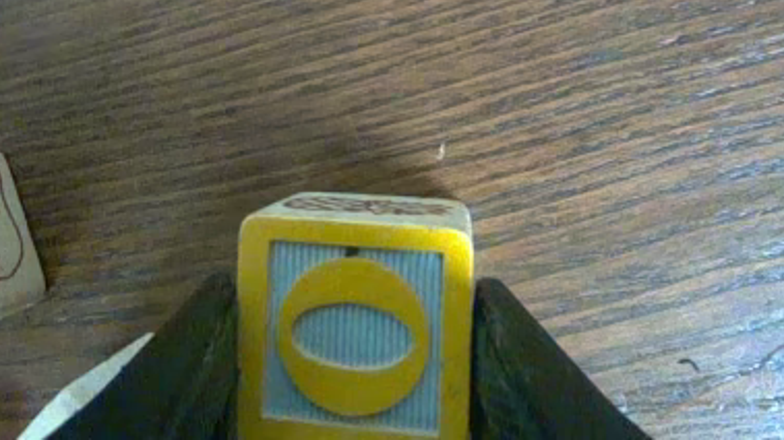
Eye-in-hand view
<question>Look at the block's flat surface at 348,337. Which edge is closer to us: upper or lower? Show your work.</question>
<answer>Normal (right, down, forward): [-0.03, 0.10, -0.99]
Result: upper</answer>
